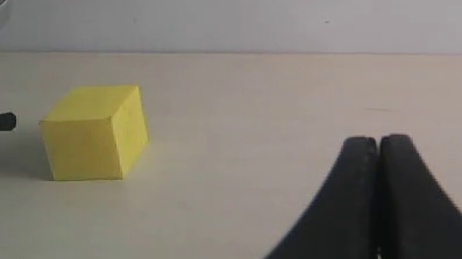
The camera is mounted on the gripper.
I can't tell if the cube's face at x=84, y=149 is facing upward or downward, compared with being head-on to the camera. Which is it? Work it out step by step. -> Normal (right, down, forward): (-0.25, 0.50, -0.83)
Result: down
